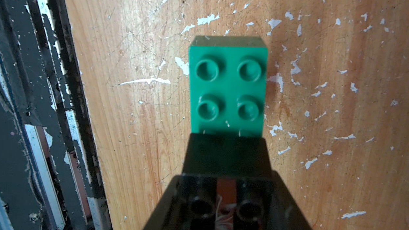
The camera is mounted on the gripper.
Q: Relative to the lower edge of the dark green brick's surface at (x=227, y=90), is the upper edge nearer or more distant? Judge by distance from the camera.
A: nearer
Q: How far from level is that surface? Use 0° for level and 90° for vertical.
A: 5 degrees
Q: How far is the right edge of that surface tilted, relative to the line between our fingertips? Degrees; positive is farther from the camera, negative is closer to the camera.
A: -2
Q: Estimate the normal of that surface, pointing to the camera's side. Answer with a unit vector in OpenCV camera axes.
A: (-0.13, 0.44, -0.89)
